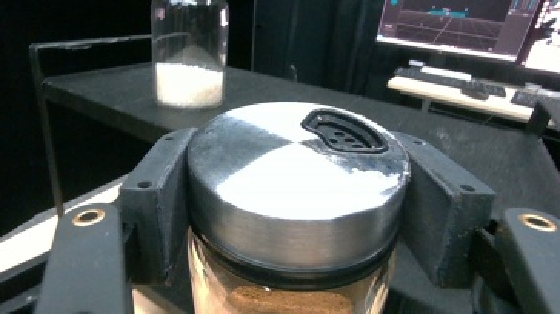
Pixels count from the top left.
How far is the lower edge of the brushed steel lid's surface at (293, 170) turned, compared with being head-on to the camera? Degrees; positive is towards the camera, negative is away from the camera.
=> 51
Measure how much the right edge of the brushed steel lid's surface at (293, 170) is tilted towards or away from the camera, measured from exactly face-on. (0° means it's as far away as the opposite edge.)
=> 6° away
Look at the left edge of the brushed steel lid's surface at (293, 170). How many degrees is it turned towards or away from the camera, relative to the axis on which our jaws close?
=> 0°
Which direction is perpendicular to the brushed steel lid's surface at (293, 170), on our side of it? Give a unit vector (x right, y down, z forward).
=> (0.04, -0.80, -0.59)
